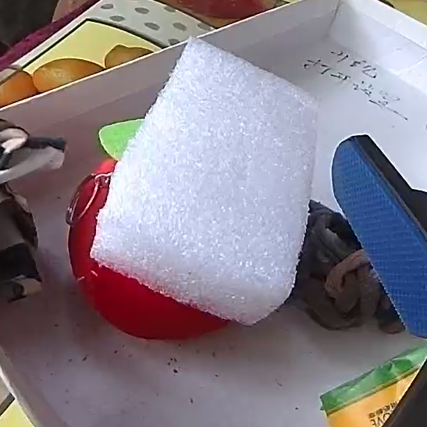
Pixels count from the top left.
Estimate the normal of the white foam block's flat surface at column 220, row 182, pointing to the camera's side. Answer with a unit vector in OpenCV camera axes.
x=0.35, y=-0.50, z=-0.79
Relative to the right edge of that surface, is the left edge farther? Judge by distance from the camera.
no
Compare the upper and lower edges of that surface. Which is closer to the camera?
lower
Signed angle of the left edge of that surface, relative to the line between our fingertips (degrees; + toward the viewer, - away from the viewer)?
13
